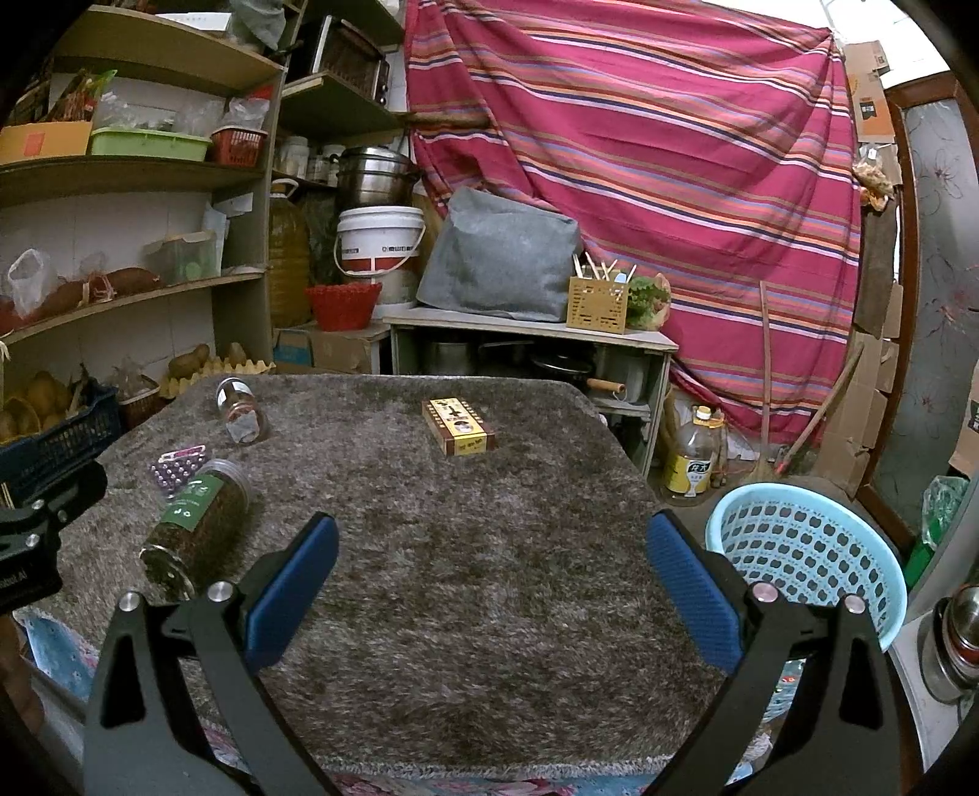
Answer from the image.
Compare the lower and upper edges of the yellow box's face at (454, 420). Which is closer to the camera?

The lower edge.

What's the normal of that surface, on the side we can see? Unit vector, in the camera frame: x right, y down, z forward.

x=0.03, y=-0.93, z=-0.36

